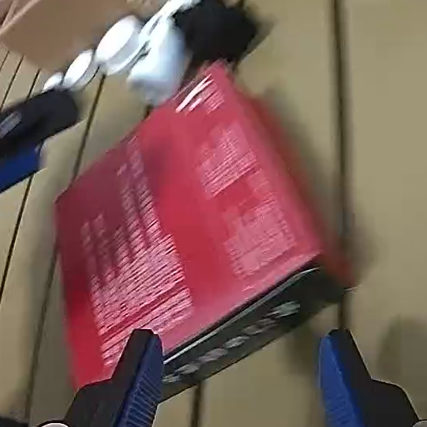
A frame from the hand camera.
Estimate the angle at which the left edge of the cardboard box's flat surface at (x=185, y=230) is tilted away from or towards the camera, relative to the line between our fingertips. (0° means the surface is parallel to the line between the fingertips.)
31 degrees away from the camera
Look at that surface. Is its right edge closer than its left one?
yes
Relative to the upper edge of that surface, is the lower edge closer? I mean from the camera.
yes
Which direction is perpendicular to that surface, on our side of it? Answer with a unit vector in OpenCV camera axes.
[-0.55, -0.39, -0.74]
